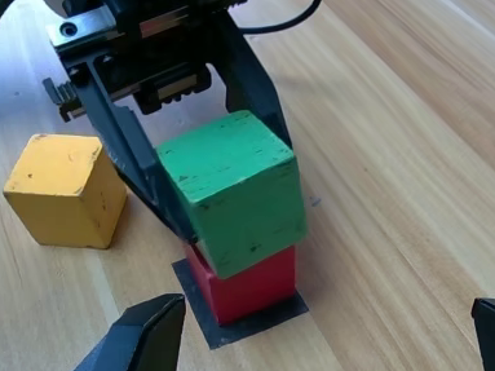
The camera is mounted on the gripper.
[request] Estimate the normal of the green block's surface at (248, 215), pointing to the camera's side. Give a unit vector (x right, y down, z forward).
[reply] x=0.43, y=0.52, z=-0.74
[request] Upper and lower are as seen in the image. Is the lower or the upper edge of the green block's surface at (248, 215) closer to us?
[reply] upper
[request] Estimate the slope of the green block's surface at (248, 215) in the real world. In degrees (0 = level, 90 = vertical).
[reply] 83°
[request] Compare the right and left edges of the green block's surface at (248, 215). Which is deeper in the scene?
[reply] right
